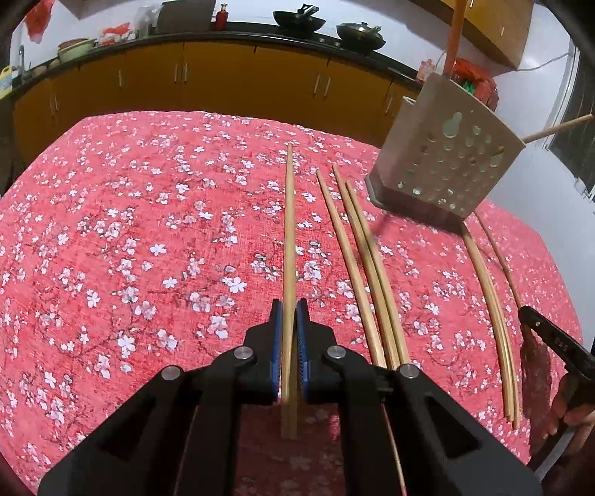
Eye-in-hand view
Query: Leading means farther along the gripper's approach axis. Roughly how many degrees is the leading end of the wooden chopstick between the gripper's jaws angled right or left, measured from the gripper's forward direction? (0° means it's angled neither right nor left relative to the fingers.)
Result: 0 degrees
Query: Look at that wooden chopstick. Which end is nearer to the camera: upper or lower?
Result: The lower end
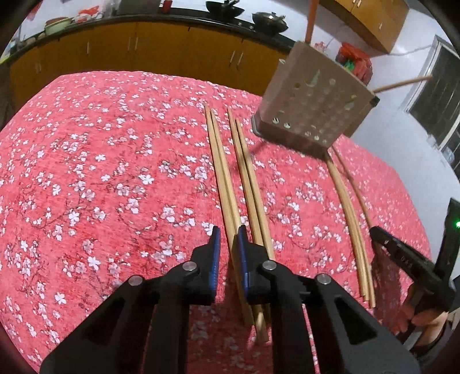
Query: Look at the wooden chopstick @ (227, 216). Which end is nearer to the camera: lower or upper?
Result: The lower end
